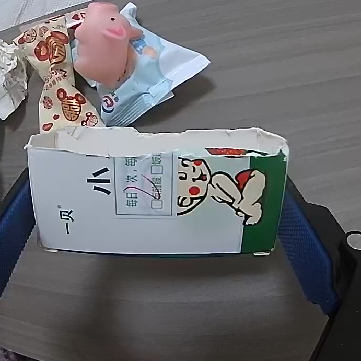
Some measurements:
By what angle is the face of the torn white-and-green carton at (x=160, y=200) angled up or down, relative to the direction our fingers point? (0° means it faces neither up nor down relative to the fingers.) 12° up.
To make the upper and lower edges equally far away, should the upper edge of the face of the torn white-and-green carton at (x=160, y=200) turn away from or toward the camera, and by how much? Turn it 22° away from the camera.
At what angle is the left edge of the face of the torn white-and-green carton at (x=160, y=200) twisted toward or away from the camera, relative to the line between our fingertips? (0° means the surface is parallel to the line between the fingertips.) 3° away.
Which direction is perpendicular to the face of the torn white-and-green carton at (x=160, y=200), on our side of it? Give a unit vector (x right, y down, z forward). x=0.03, y=0.31, z=-0.95
